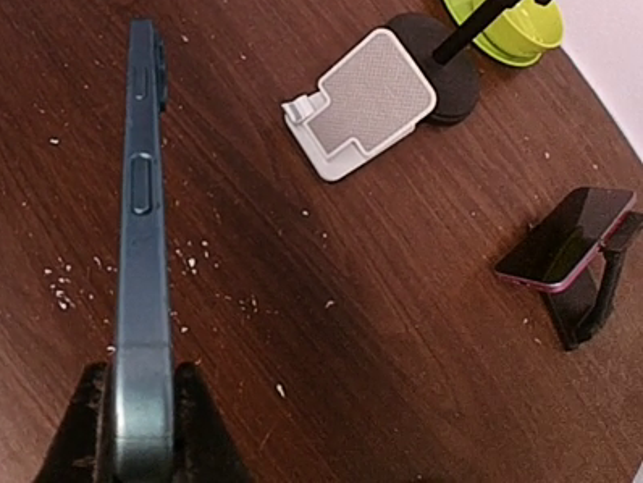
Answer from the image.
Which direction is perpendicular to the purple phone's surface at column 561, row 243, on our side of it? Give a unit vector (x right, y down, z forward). (-0.29, -0.88, -0.38)
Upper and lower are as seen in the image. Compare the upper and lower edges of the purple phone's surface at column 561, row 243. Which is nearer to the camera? The lower edge.
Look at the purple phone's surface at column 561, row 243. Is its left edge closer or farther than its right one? Farther.
